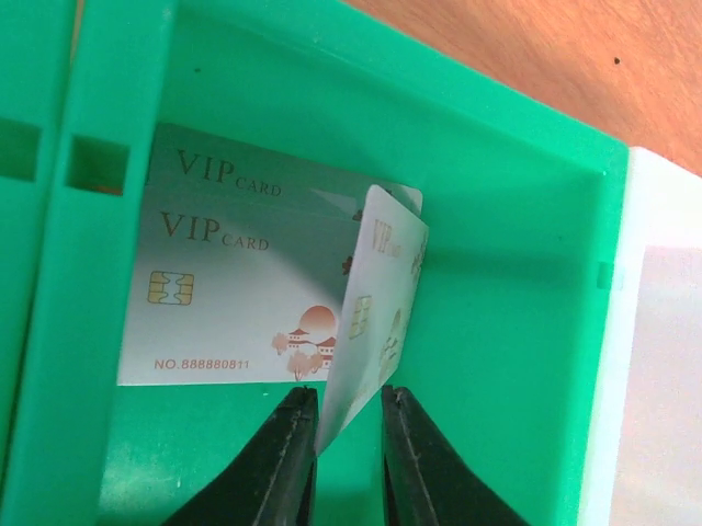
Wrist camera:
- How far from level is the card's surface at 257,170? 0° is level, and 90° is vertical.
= 3 deg
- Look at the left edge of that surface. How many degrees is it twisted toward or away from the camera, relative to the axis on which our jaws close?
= 29 deg toward the camera
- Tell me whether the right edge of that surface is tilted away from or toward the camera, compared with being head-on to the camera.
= Away from the camera
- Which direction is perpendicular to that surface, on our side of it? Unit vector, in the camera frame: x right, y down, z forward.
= [0.48, 0.10, -0.87]
